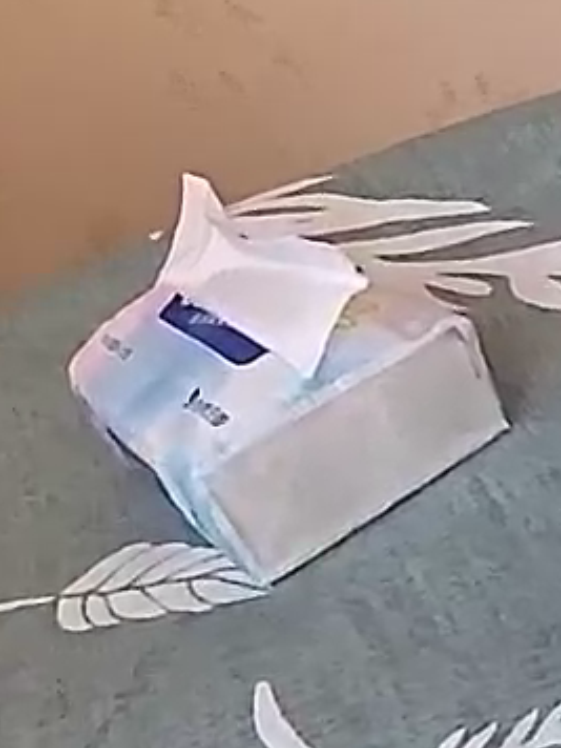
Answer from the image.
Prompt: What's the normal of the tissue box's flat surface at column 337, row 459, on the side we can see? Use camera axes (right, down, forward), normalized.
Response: [0.39, 0.21, -0.90]

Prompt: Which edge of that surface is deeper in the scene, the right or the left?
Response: The right edge

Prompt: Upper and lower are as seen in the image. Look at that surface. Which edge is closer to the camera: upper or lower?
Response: The upper edge

